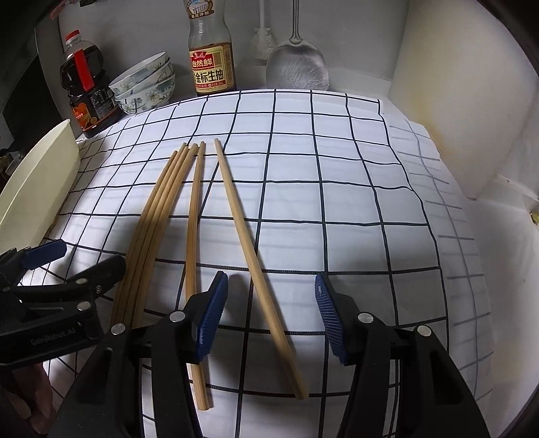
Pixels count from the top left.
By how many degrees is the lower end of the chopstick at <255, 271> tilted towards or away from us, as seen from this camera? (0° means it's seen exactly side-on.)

35 degrees towards us

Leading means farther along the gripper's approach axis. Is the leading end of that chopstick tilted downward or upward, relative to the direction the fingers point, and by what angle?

43 degrees upward

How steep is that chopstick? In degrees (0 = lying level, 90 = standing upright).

0 degrees

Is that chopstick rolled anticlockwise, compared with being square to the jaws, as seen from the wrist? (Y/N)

Y

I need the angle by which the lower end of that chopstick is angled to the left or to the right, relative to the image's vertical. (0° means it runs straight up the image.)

18 degrees to the right

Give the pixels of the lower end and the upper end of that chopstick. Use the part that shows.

<302, 399> and <216, 138>

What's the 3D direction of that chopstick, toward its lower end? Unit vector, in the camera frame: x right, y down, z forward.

[0.32, 0.77, -0.55]

